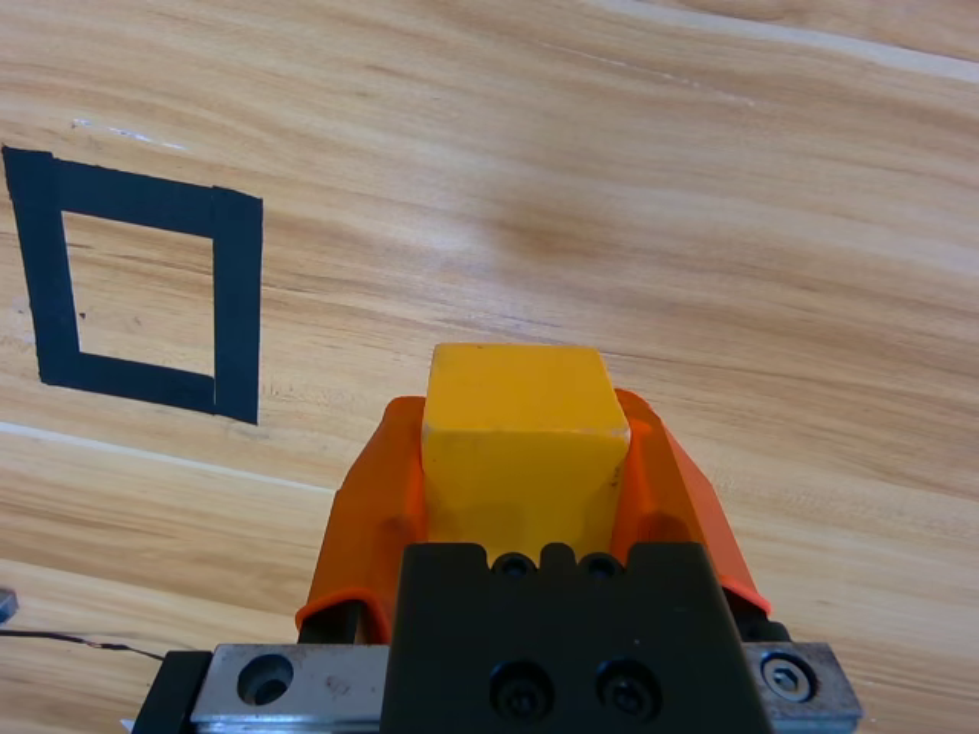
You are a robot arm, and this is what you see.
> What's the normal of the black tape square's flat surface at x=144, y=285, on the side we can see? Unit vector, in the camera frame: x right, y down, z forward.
[-0.08, 0.41, -0.91]
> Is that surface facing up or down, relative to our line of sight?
down
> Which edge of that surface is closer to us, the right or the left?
the right edge
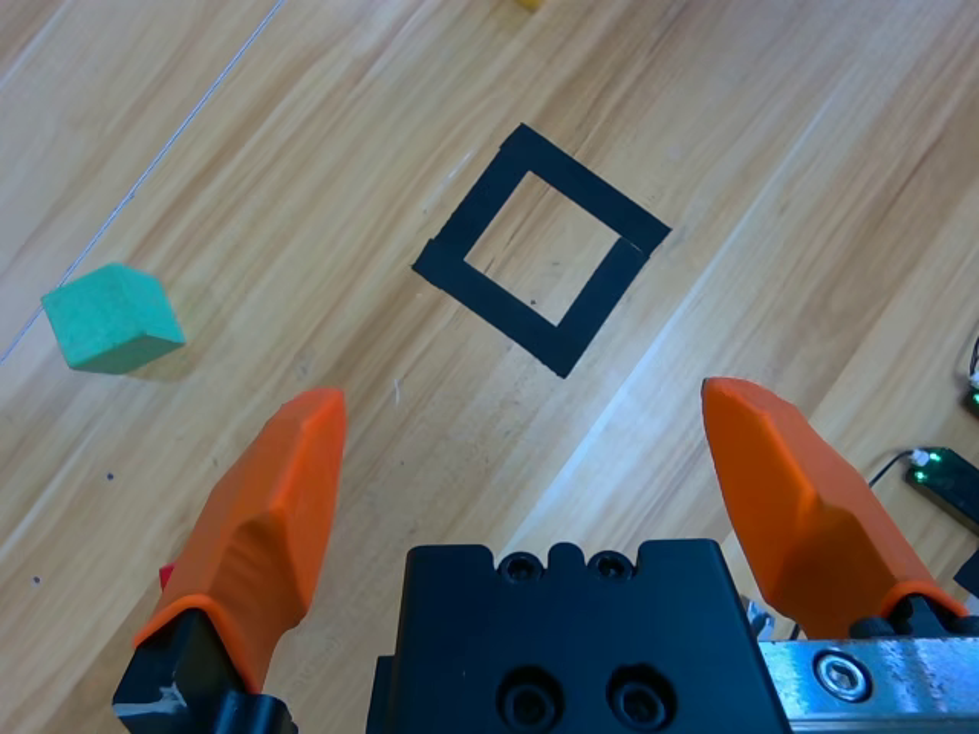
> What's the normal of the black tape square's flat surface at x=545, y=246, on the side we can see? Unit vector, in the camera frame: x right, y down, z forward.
[-0.01, -0.08, -1.00]
